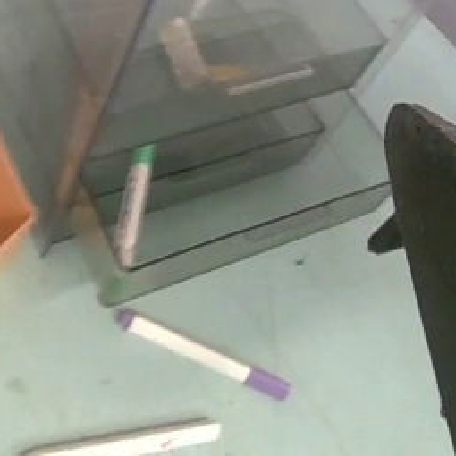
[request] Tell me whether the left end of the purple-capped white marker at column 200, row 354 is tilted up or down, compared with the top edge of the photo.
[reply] Up.
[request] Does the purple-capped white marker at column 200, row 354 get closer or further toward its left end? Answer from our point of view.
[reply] Closer.
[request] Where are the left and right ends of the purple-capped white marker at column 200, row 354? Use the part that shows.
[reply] column 115, row 314 and column 289, row 394
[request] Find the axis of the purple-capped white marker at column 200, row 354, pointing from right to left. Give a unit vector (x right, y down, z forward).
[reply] [-0.90, -0.40, -0.19]
